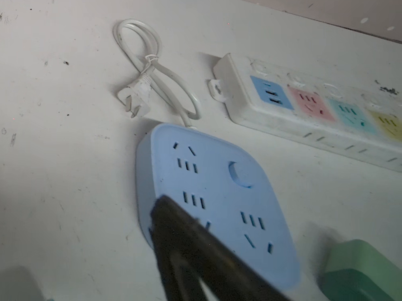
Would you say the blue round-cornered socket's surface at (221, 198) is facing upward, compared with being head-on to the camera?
Yes
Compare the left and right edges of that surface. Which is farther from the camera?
The right edge
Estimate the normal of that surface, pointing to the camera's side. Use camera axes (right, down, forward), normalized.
[0.57, -0.49, -0.66]
